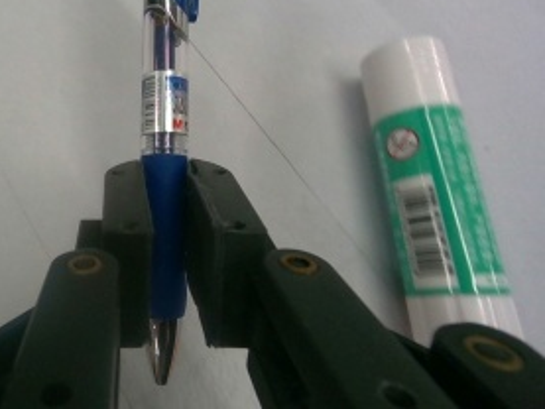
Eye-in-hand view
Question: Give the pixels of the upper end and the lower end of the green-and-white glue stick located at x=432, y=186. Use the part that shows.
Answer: x=401, y=41 and x=466, y=345

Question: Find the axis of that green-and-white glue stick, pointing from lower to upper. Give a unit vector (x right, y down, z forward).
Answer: (-0.08, -0.98, 0.20)

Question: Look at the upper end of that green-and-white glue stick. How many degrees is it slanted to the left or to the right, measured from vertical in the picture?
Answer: left by 12 deg

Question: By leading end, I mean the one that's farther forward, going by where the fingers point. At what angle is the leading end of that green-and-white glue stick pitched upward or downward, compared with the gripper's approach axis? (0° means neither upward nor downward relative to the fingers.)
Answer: up by 56 deg

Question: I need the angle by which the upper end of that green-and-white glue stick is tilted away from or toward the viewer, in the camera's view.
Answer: away by 13 deg

